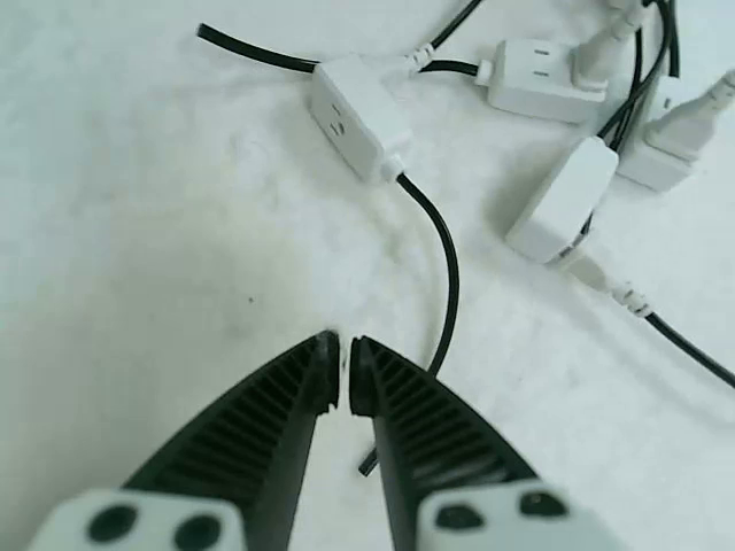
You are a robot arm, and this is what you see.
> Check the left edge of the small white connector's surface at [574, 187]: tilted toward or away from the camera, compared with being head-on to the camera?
Toward the camera.
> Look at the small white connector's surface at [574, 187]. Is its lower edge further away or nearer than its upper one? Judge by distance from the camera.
Nearer.
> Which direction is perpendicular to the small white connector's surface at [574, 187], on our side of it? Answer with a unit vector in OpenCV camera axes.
(0.07, -0.26, -0.96)
